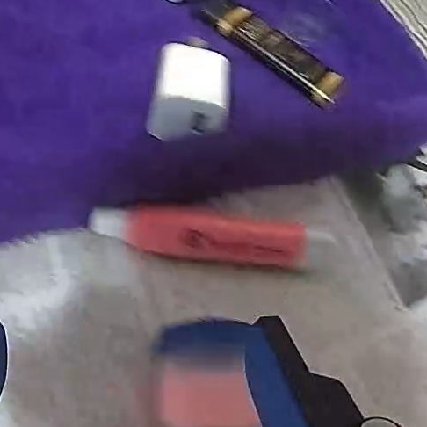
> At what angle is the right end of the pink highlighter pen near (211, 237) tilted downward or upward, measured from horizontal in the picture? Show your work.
Ends: right (333, 253); left (89, 220)
Result: downward by 8 degrees
